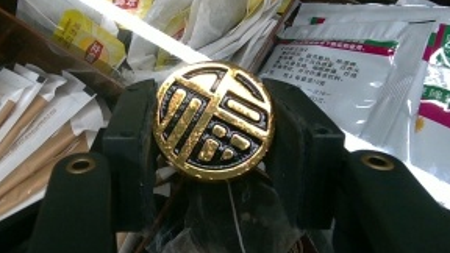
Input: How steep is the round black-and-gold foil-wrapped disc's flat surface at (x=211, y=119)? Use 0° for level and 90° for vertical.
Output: 1°
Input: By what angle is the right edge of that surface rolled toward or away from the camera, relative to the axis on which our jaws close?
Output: 3° toward
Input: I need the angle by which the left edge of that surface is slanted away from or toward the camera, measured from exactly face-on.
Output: 3° toward
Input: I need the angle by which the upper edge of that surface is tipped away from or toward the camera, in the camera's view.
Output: 12° away
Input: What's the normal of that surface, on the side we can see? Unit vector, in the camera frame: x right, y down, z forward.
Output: [0.08, -0.19, -0.98]
